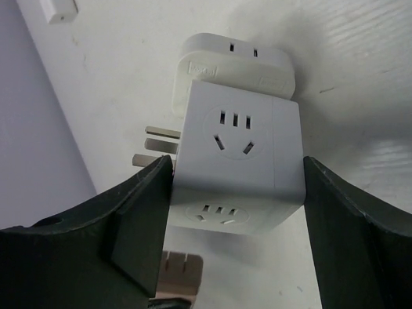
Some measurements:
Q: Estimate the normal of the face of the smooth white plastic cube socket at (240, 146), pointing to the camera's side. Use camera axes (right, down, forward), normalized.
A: x=0.16, y=-0.44, z=-0.88
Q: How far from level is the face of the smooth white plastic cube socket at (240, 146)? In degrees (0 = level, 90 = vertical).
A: 82 degrees
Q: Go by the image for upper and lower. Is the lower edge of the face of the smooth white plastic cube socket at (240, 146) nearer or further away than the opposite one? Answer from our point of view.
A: nearer
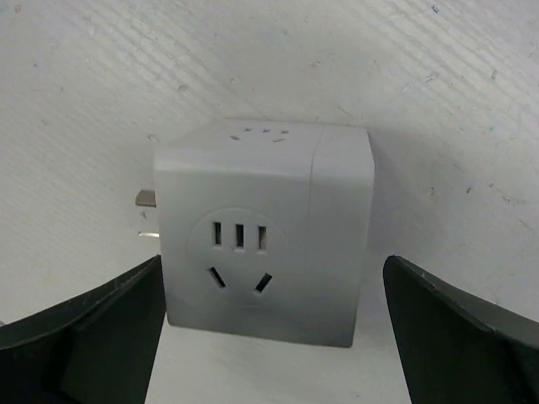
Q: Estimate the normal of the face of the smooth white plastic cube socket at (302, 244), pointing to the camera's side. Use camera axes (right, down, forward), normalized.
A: x=-0.18, y=0.33, z=-0.92
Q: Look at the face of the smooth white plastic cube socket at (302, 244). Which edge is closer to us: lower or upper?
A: upper
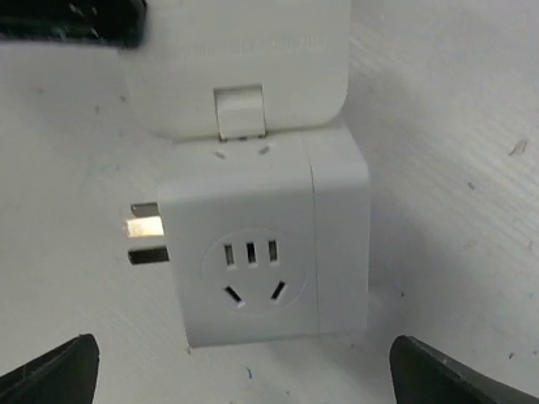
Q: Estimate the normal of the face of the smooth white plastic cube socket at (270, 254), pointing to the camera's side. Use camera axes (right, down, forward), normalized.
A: x=0.04, y=0.37, z=-0.93
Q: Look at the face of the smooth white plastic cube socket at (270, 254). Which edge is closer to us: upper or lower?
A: upper
